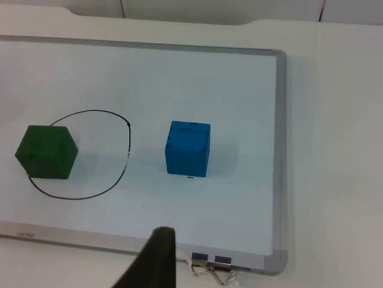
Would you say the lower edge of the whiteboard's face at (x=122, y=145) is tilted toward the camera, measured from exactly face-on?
Yes.

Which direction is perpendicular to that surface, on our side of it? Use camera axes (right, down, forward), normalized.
x=-0.05, y=-0.66, z=-0.75

